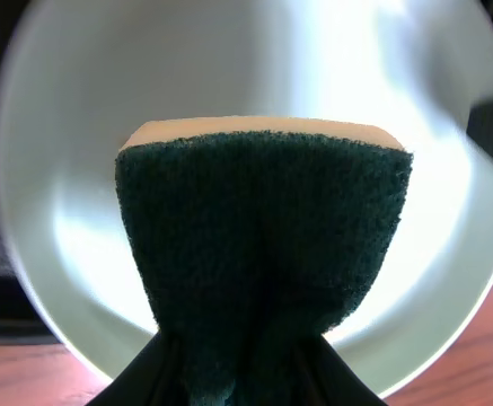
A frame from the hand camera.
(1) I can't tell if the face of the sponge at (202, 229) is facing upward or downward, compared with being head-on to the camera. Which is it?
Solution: down
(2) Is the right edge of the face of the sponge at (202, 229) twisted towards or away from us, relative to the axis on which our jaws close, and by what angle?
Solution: 0 degrees
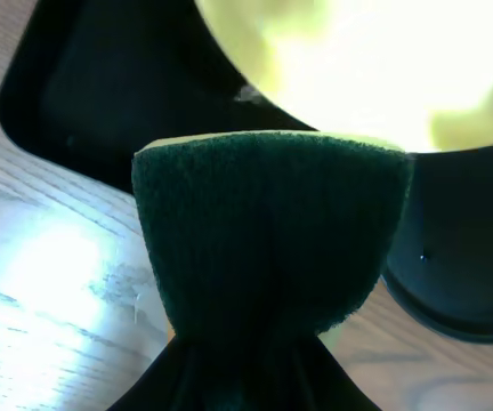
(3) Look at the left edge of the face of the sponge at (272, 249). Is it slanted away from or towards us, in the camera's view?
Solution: towards
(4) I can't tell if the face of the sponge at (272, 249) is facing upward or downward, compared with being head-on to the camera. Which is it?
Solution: down
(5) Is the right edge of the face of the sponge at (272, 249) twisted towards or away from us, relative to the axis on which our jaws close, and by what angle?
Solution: 5 degrees away
